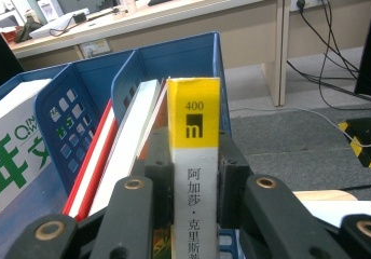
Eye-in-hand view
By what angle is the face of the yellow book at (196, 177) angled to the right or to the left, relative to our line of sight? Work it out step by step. Normal (right, down, forward): x=0.08, y=0.19, z=-0.98
Result: right by 8 deg
